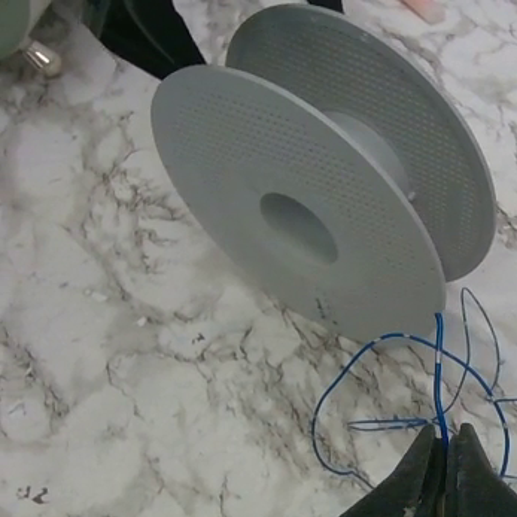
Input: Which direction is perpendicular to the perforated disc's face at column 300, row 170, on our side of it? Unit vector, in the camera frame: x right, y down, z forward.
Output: (-0.58, 0.68, -0.44)
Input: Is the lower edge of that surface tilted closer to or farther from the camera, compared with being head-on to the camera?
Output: Farther from the camera.
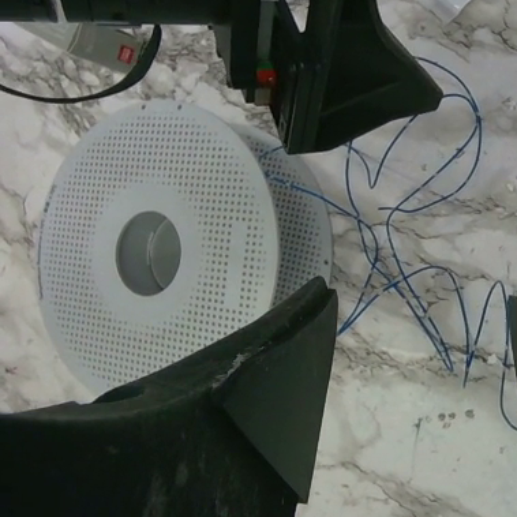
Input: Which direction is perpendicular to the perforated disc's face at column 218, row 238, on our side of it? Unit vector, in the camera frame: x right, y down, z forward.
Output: (-0.59, -0.01, -0.80)
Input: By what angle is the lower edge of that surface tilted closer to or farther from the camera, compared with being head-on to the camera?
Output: 3 degrees closer to the camera.
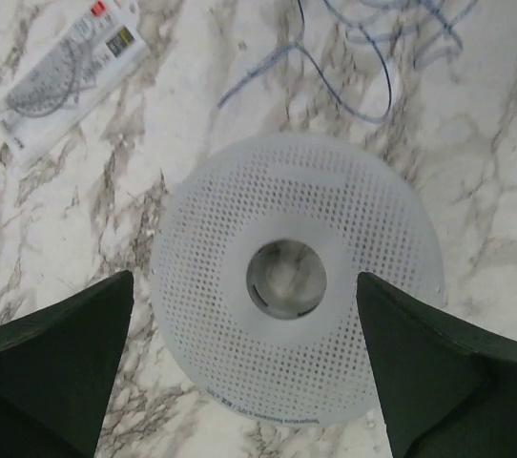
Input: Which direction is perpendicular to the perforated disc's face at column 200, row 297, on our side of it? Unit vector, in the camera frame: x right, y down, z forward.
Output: (-0.21, -0.01, -0.98)
